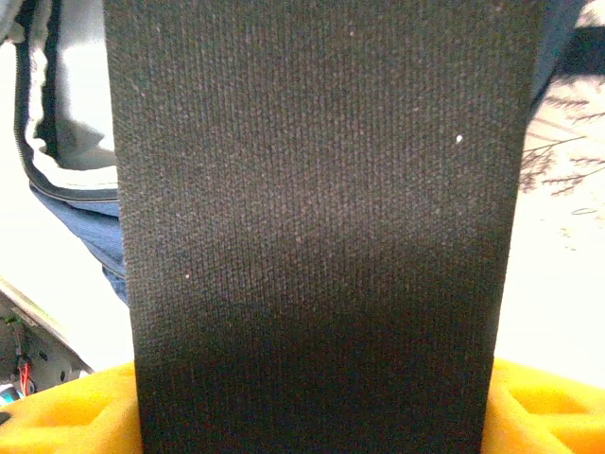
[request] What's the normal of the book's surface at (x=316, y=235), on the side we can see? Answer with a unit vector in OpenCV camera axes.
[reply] (-0.03, 0.18, -0.98)
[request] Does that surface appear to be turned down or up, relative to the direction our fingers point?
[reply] Up.
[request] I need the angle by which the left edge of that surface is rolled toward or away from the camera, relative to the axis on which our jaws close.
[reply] 1° away from the camera.
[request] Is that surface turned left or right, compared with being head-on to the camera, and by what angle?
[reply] 0°.
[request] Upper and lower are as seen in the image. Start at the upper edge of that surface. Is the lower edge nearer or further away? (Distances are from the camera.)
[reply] Further away.
